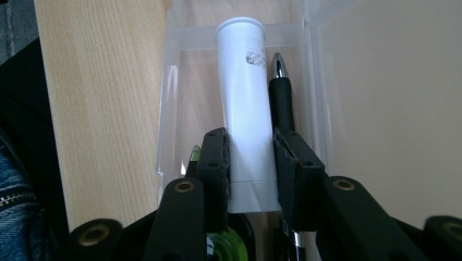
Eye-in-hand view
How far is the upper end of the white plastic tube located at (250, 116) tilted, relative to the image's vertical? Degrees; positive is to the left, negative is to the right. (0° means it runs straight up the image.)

5

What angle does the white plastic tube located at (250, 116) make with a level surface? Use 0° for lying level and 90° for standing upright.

4°.

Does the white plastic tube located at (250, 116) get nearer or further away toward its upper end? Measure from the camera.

Further away.

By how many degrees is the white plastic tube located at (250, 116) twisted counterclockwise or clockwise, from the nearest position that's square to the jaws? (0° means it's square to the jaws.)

CCW by 5°.

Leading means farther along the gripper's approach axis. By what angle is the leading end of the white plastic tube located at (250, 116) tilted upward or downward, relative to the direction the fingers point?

Up by 65°.

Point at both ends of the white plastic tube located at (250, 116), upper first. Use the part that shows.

(242, 17) and (258, 211)

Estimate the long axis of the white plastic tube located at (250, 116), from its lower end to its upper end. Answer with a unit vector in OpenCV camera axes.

(-0.07, -0.99, 0.13)

